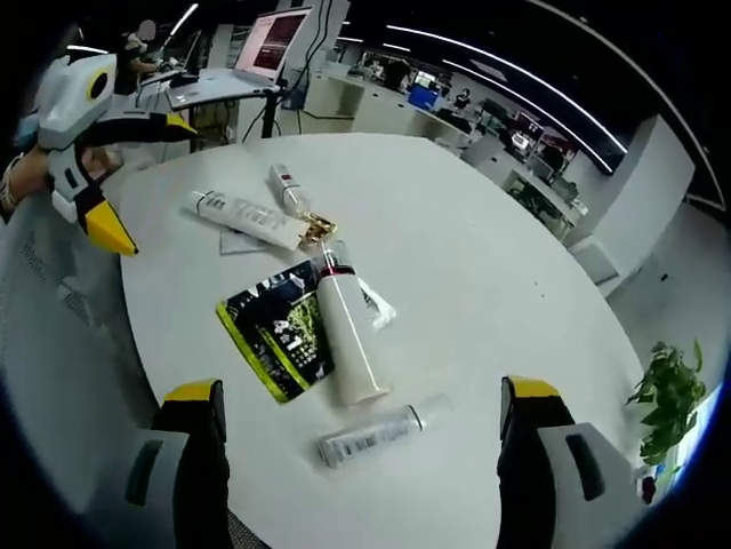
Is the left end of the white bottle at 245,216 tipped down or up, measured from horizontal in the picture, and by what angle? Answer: up by 19°
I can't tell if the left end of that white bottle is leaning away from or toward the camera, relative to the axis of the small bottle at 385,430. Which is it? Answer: away
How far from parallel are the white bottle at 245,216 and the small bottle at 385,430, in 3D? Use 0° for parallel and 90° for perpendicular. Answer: 29°
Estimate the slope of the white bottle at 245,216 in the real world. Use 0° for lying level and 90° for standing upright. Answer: 3°
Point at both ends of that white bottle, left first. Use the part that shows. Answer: 186,196 and 304,238
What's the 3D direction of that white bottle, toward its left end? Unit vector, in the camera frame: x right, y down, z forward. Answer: x=-0.92, y=-0.34, z=-0.18
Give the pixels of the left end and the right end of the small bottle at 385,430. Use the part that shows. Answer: 319,452 and 449,401
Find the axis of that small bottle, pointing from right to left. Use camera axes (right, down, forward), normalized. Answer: x=-0.89, y=0.08, z=-0.46
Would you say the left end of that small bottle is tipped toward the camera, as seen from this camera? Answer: yes
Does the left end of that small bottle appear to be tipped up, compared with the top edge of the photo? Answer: no
